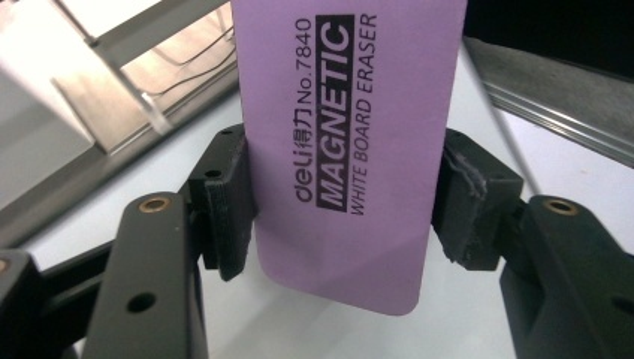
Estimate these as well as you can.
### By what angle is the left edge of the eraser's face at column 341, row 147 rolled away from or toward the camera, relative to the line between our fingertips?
away from the camera by 16 deg

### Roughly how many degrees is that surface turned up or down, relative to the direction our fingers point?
down by 7 deg

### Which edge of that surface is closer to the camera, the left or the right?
the right edge

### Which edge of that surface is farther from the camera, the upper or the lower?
the lower edge

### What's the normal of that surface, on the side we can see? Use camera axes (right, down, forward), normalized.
[-0.27, 0.40, -0.88]

